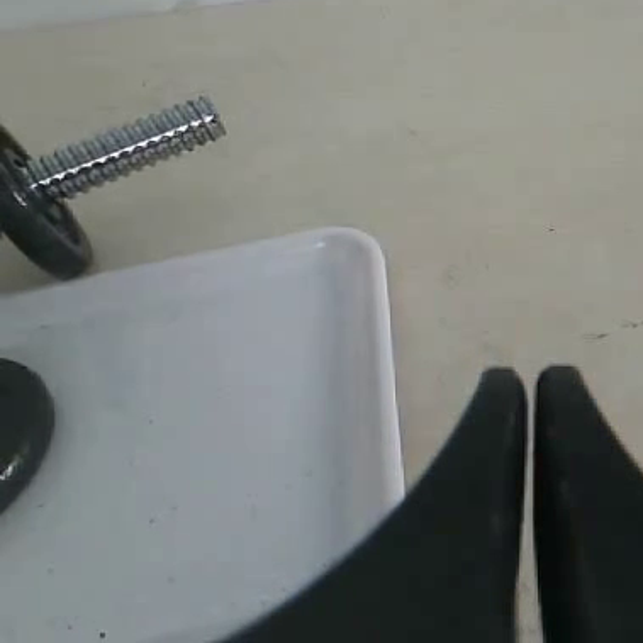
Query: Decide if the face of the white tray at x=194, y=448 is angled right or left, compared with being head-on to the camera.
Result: Left.
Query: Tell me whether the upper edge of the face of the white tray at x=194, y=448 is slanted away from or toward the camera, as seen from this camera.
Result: Away.
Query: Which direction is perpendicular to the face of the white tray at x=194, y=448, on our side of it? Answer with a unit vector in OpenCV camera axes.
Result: (-0.27, -0.69, -0.68)
